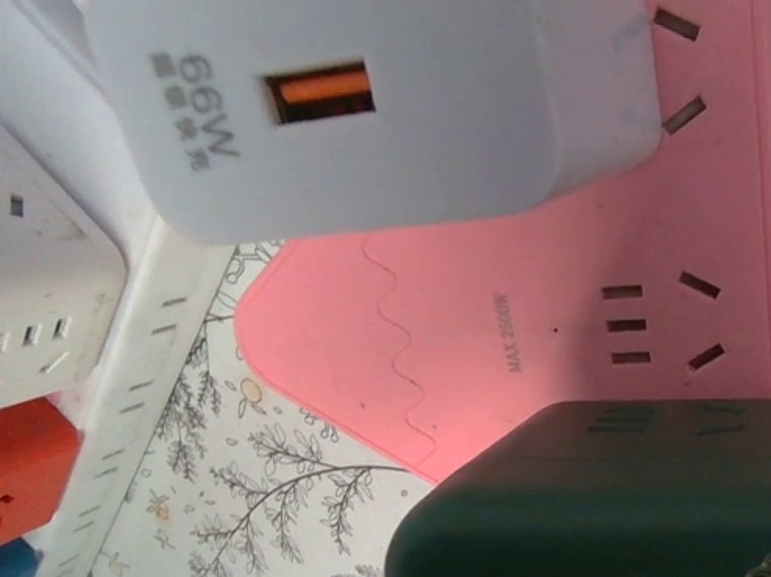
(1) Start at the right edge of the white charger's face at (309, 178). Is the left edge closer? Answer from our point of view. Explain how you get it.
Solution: Normal (right, down, forward): x=-0.44, y=0.30, z=-0.84
Result: No.
